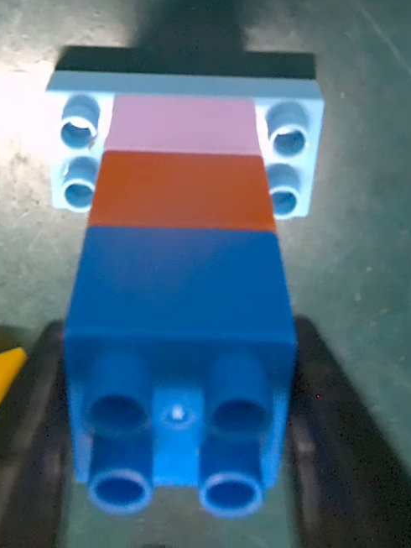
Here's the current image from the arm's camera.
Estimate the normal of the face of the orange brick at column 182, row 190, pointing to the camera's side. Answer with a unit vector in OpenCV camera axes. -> x=0.04, y=-0.69, z=-0.72
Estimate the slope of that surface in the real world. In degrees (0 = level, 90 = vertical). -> 90 degrees
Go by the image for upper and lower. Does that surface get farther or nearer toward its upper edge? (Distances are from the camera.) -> Farther
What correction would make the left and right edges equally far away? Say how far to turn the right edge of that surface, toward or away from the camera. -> Turn it 2 degrees toward the camera
